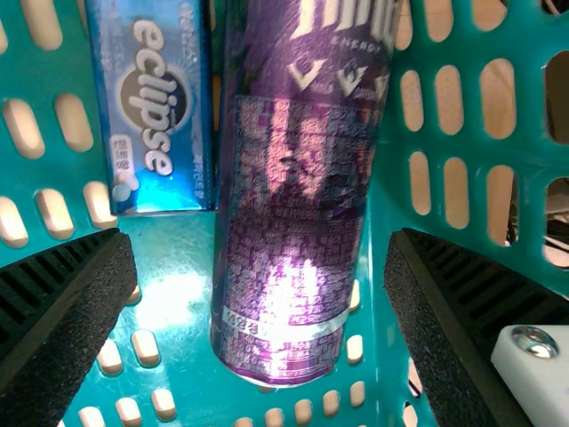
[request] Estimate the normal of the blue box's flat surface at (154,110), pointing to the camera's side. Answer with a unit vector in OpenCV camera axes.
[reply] x=0.25, y=0.27, z=-0.93
